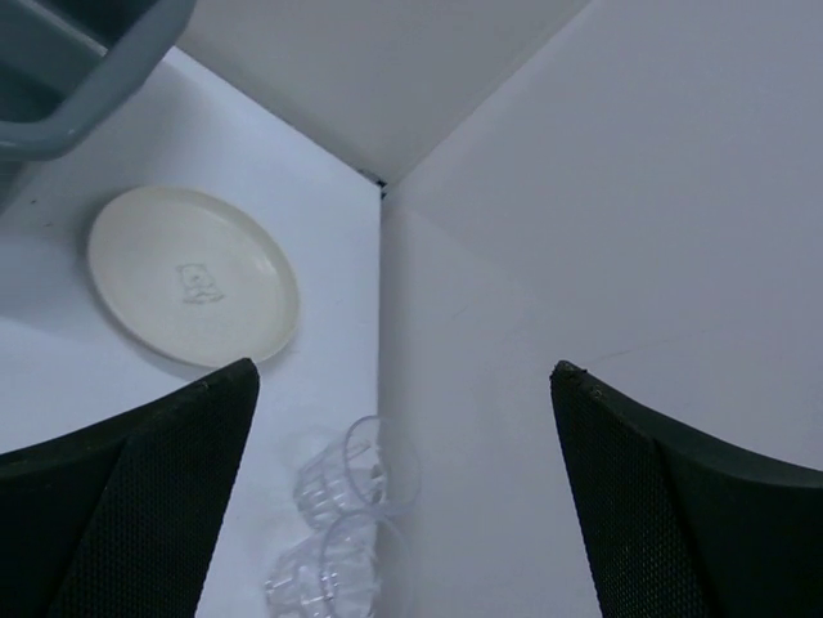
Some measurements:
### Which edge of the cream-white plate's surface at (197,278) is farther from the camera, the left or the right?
Right.

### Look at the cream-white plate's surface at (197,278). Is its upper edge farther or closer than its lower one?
Farther.

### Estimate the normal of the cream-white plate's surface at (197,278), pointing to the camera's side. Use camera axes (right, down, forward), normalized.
(0.68, -0.48, -0.56)

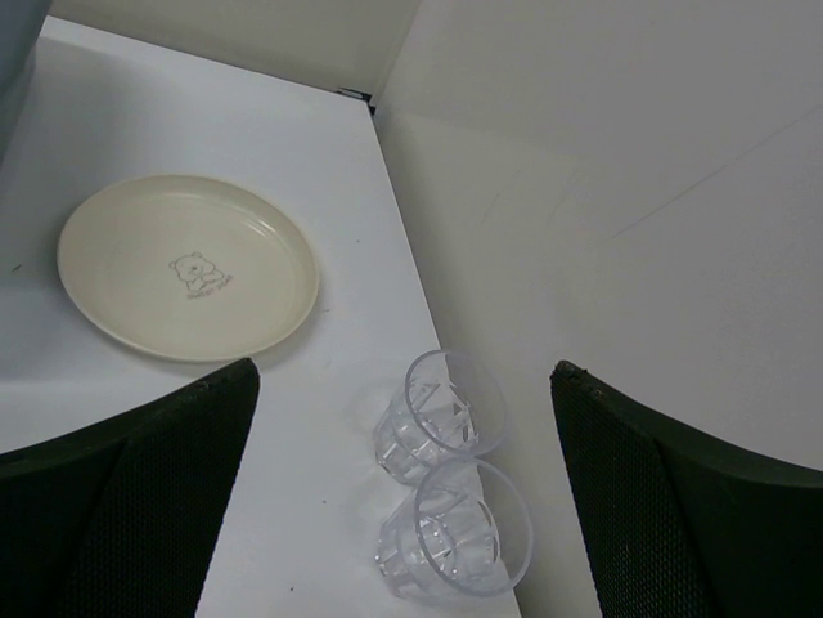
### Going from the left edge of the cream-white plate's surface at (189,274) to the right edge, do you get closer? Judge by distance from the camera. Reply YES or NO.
NO

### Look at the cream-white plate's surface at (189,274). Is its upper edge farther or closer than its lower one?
Farther.

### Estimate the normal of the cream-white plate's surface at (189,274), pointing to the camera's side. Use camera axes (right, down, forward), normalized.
(0.42, -0.57, -0.70)

